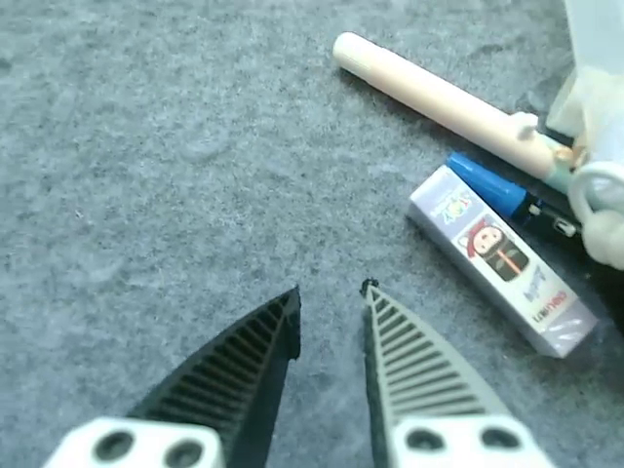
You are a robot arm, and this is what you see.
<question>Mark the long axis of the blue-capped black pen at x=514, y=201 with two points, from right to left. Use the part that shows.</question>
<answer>x=588, y=250 and x=448, y=158</answer>
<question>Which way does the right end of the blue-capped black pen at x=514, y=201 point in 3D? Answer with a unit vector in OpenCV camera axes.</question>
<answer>[0.79, 0.59, -0.18]</answer>
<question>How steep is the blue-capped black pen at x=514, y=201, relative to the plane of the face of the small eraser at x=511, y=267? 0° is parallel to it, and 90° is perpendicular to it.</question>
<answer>0°</answer>
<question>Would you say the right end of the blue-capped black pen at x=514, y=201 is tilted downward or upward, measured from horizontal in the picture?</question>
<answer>Down</answer>
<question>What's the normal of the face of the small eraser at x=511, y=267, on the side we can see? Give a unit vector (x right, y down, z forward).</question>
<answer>[-0.06, -0.20, -0.98]</answer>
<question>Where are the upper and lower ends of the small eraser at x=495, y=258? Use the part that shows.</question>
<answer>x=422, y=182 and x=580, y=345</answer>
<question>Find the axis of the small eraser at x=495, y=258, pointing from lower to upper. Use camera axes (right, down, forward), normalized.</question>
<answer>[-0.64, -0.74, 0.20]</answer>
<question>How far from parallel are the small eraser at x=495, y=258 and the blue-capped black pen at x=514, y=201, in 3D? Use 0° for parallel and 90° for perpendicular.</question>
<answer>12°</answer>
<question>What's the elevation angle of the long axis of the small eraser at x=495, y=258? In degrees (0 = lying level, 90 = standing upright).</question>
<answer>0°</answer>
